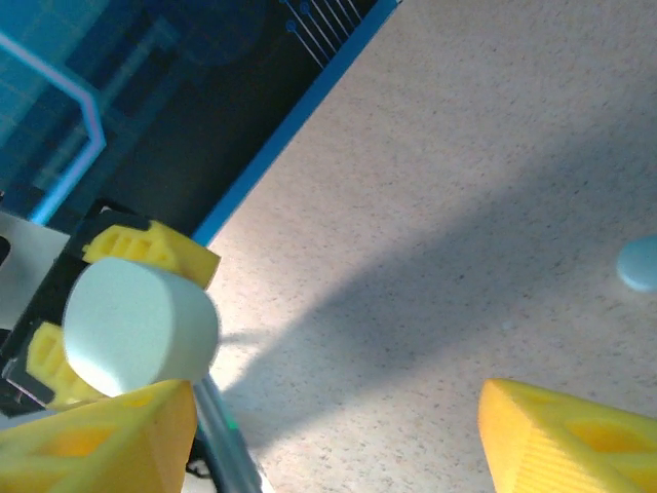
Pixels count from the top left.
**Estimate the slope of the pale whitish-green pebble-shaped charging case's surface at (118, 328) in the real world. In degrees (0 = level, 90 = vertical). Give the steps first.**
Normal (right, down, forward): (-0.44, -0.29, -0.85)
Up: (-0.56, -0.43, -0.71)
Result: 13°

